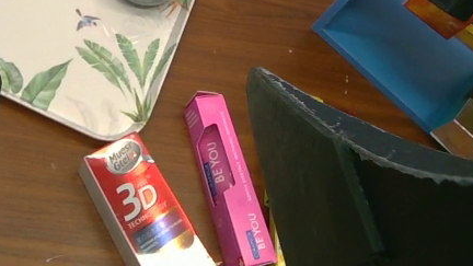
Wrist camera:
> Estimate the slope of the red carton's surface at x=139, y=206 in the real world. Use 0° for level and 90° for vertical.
1 degree.
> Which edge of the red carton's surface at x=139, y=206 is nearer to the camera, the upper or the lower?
Lower.
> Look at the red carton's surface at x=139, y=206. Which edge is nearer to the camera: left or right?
Left.
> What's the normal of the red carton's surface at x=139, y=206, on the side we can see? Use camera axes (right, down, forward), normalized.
(0.41, -0.38, -0.83)
